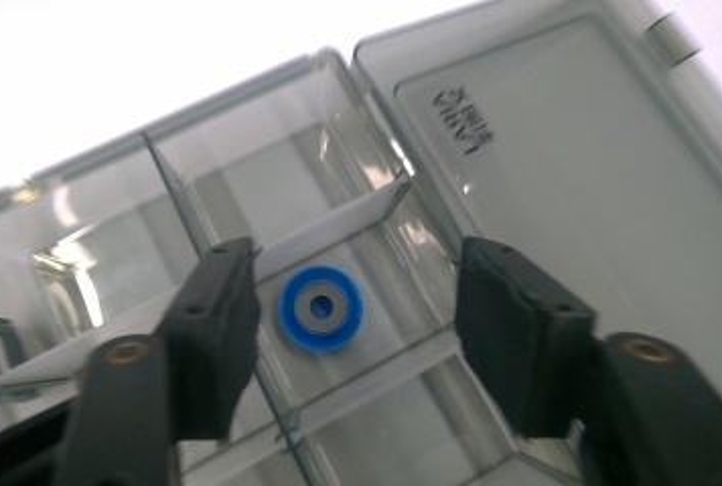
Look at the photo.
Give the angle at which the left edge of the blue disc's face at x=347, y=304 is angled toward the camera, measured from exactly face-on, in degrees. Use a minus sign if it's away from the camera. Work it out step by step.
Normal (right, down, forward): (0.13, -0.18, -0.97)
Result: 6
